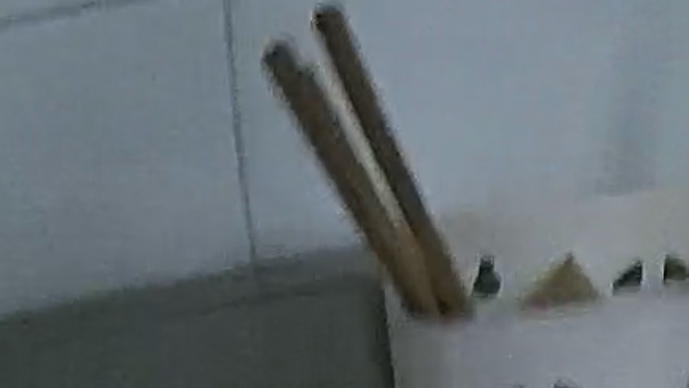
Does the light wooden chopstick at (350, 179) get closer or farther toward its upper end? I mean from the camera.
closer
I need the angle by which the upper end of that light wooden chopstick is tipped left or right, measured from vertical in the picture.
29° left
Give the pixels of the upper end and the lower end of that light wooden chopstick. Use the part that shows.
(275, 41) and (430, 314)
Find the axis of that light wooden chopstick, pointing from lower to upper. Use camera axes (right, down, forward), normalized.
(-0.40, -0.65, -0.65)
